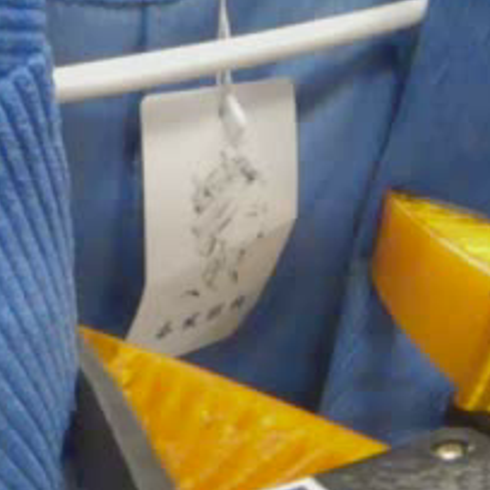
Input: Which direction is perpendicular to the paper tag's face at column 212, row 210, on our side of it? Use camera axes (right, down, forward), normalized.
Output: (0.60, 0.31, -0.74)
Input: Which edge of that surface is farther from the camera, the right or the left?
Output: right
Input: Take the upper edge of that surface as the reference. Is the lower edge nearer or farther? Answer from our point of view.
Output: farther
